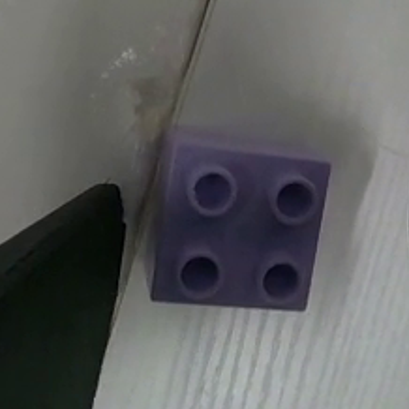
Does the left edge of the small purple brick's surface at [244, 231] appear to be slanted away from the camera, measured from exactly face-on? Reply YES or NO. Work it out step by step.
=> Normal (right, down, forward): (0.12, 0.19, -0.97)
Result: NO
